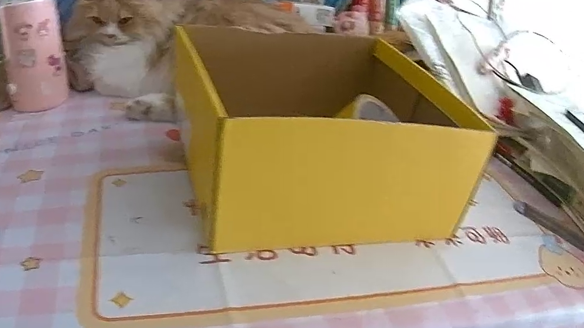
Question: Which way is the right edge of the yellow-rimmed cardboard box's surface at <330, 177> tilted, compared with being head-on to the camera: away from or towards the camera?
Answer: Away

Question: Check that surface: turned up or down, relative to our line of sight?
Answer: Down

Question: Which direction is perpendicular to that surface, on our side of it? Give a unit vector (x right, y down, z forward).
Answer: x=0.31, y=0.58, z=-0.76

